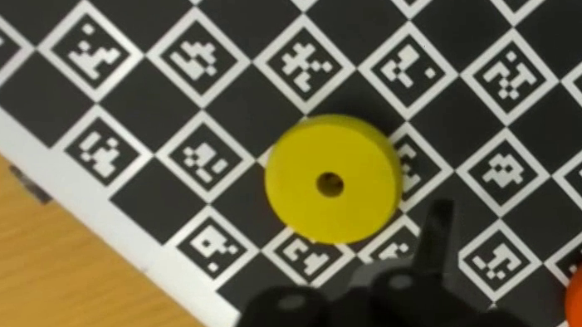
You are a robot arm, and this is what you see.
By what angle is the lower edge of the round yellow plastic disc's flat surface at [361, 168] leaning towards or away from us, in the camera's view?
19 degrees away
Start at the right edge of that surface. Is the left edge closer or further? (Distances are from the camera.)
Further
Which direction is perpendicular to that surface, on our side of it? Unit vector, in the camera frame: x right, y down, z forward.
[-0.30, 0.31, -0.90]
